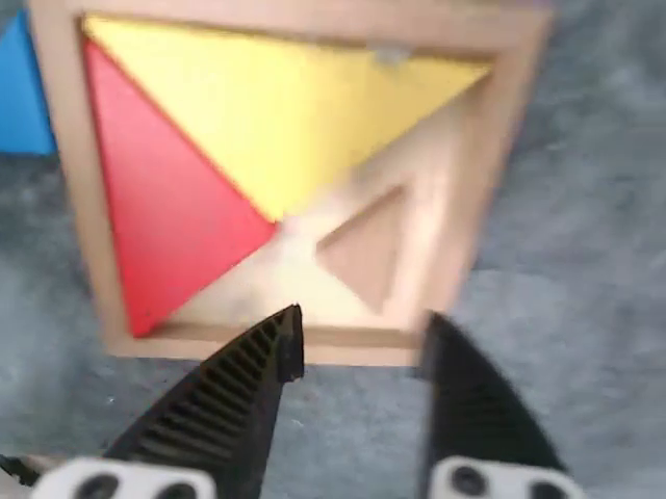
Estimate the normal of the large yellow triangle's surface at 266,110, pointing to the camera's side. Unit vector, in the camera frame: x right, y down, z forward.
(0.01, 0.53, -0.85)
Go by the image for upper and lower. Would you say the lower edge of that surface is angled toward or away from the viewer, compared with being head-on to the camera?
away from the viewer
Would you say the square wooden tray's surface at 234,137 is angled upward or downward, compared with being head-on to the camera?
downward
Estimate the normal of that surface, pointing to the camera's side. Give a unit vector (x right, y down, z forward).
(0.01, 0.54, -0.84)
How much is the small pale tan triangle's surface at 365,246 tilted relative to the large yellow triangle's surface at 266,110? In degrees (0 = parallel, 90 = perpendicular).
5 deg
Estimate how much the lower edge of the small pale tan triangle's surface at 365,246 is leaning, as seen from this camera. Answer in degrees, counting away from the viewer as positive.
28
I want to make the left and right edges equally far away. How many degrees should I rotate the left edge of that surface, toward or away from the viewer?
0 deg
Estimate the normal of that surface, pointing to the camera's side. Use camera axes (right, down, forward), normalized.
(-0.07, 0.48, -0.87)
